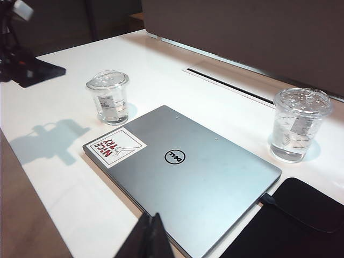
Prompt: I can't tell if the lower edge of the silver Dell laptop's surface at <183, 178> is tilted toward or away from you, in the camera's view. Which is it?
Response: Toward

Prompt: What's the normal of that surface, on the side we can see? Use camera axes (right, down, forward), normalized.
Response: [-0.04, -0.79, -0.61]

